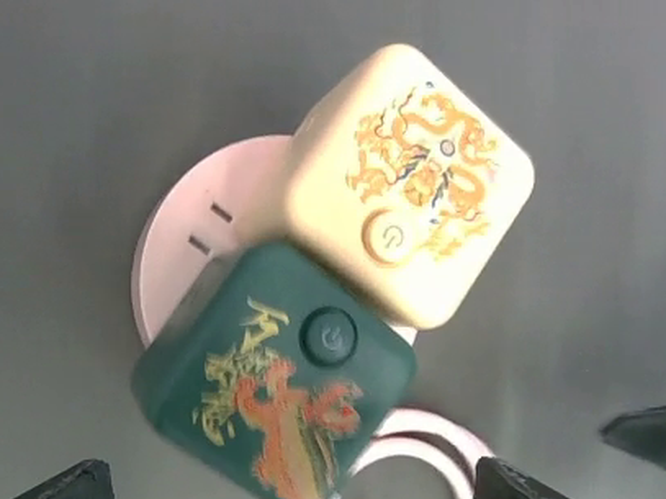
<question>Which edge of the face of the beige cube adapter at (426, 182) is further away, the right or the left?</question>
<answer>right</answer>
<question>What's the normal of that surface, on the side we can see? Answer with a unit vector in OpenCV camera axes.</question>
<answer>[0.34, -0.06, -0.94]</answer>
